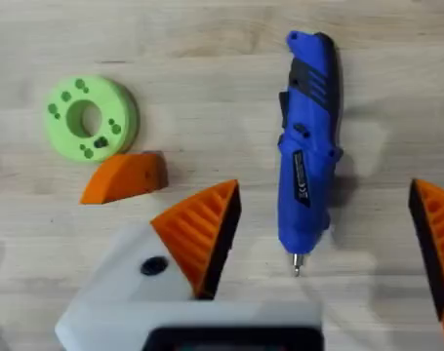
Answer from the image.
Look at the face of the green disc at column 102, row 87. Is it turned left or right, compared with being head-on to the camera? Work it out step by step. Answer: Normal (right, down, forward): [-0.32, 0.08, -0.94]
Result: left
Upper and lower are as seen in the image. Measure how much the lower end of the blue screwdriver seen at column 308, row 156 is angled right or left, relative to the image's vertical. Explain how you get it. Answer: Ends: lower column 296, row 276; upper column 320, row 33
Result: left by 6 degrees
